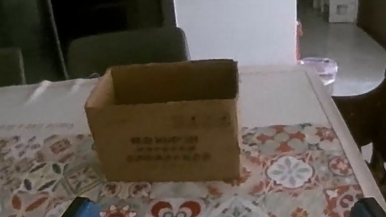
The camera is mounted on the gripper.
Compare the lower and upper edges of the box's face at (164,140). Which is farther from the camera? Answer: lower
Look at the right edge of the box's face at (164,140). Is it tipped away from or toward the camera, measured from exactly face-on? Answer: toward
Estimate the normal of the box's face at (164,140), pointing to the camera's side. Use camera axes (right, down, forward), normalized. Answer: [-0.10, 0.53, -0.84]
